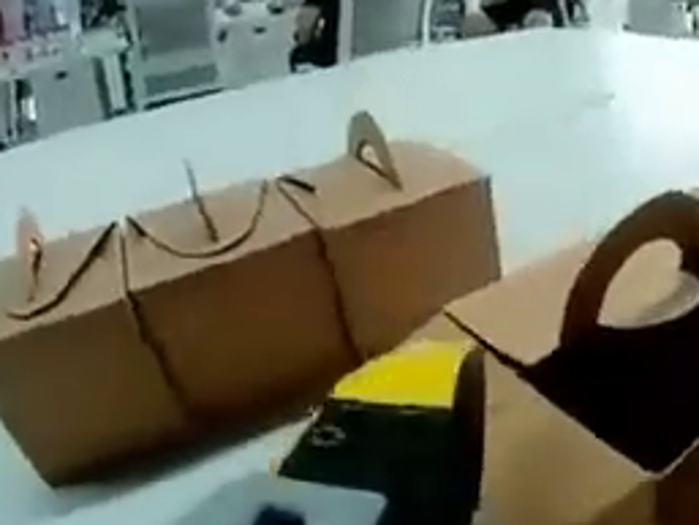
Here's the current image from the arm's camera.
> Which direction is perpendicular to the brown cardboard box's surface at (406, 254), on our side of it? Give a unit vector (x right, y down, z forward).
x=0.36, y=0.38, z=-0.85
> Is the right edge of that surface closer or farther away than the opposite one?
farther away
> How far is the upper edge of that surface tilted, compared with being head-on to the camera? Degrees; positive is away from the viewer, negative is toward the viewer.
-24
